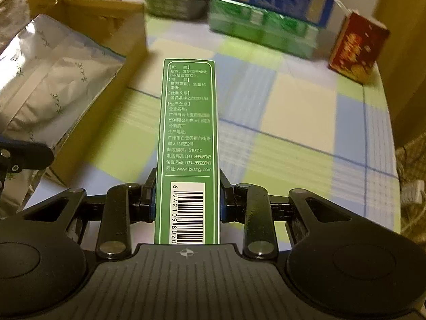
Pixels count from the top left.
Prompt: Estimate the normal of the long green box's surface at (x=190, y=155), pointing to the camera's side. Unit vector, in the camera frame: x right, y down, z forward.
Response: x=0.10, y=-0.26, z=-0.96

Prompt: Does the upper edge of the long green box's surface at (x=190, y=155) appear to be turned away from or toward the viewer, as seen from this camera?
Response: Away.

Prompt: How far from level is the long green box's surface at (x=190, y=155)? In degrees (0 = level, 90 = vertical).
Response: 14 degrees.

